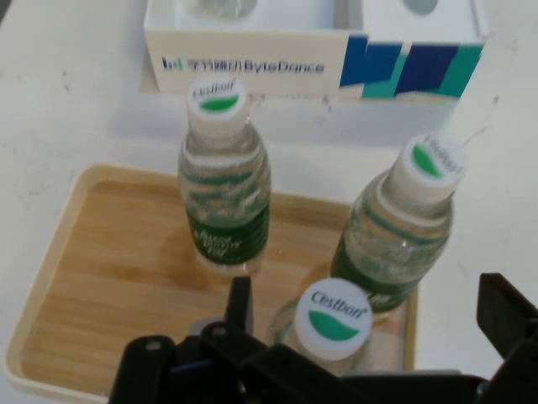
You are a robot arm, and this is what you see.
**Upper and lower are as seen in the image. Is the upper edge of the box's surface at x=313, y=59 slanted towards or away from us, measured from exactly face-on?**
towards

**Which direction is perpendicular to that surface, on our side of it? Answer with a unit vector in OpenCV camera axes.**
[-0.05, 0.88, -0.48]

